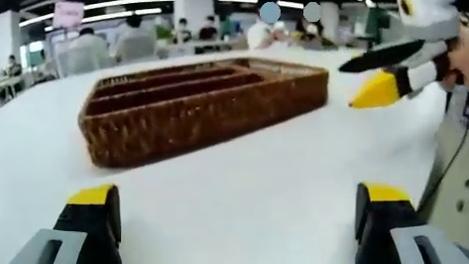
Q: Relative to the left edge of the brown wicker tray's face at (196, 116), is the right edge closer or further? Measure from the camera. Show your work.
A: Normal (right, down, forward): x=0.52, y=0.33, z=-0.79
Result: further
